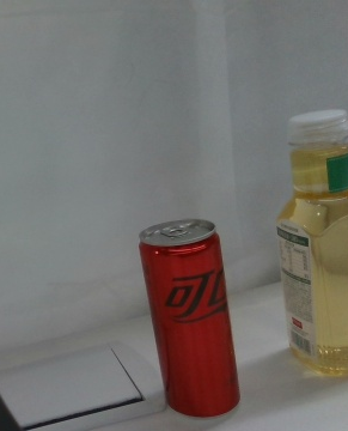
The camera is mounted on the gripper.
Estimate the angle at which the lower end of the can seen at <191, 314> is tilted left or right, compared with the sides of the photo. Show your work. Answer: Ends: lower <207, 416>; upper <176, 220>
Result: 9° right
